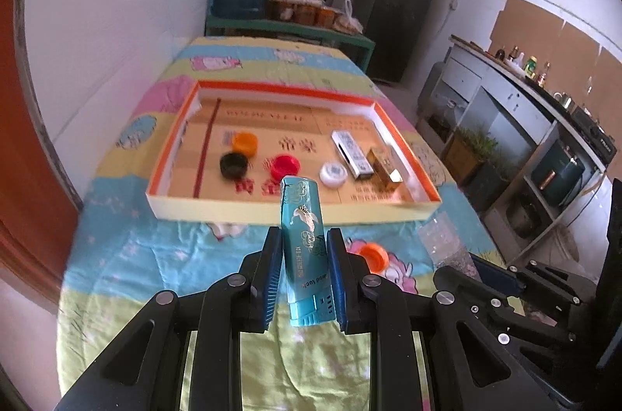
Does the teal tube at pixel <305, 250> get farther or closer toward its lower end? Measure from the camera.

Closer.

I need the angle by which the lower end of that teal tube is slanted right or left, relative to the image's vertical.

Right by 5°.

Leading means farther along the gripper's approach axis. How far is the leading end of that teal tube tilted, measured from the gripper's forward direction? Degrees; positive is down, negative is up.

-40

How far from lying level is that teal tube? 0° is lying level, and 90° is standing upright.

10°.

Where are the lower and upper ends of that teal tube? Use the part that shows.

<311, 325> and <299, 175>

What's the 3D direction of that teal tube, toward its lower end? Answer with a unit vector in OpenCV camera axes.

x=0.09, y=0.89, z=-0.45

